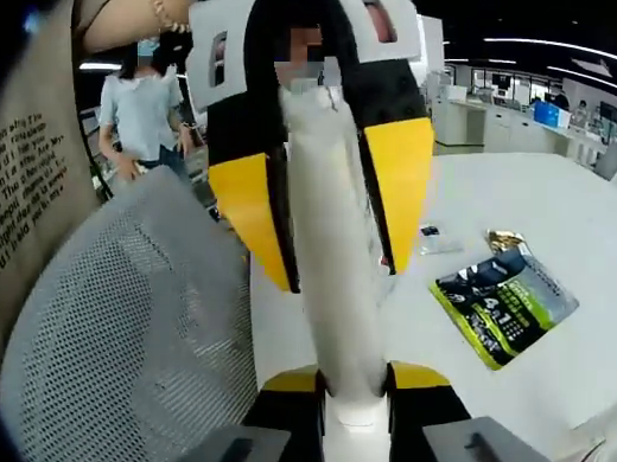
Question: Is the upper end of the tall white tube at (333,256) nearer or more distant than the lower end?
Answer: Nearer.

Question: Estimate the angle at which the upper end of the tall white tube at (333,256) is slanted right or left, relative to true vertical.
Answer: 0°.

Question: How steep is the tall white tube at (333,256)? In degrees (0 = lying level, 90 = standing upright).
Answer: 71°.

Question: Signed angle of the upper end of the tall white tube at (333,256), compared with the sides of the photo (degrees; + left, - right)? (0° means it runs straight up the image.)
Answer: 9

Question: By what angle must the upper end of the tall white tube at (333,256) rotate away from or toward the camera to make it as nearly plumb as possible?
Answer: Turn it toward the camera by 19°.

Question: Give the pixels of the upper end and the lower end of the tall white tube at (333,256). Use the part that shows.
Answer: (310,86) and (364,425)

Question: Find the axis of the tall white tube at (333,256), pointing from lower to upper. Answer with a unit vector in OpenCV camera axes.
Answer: [-0.17, -0.96, -0.21]

